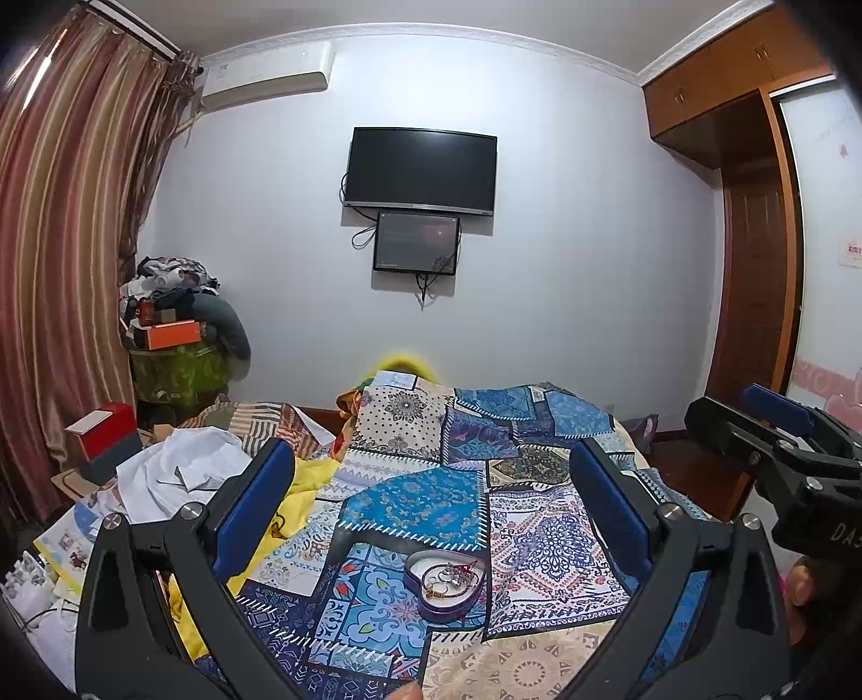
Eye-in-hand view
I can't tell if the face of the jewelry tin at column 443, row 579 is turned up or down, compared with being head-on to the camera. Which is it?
up
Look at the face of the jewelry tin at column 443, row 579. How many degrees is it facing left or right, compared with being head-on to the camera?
right by 2 degrees
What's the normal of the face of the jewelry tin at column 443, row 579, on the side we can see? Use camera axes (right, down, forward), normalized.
(0.01, -0.98, -0.19)
